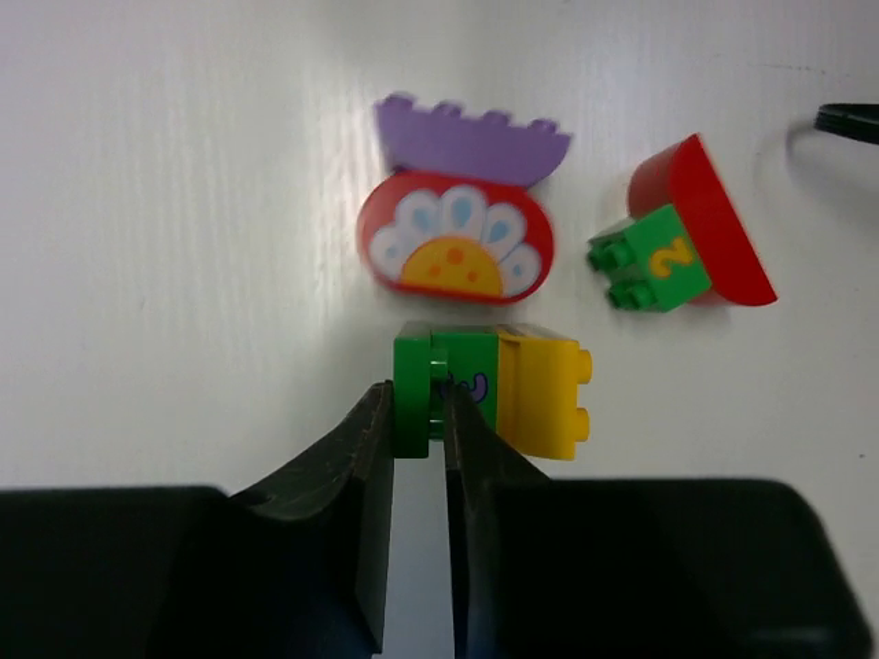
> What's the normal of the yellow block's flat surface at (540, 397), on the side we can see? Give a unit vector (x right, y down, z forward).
(-0.61, 0.04, -0.79)
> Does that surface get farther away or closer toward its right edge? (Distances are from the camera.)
Closer
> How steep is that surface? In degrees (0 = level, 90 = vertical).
44 deg
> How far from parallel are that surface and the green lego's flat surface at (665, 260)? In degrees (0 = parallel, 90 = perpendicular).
40 deg
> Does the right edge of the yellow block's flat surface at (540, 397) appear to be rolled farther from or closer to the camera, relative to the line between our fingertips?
Closer
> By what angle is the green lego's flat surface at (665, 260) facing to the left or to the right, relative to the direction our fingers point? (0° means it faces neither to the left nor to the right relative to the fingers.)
Right by 4 deg
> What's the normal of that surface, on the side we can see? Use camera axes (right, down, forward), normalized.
(0.04, 0.09, -1.00)
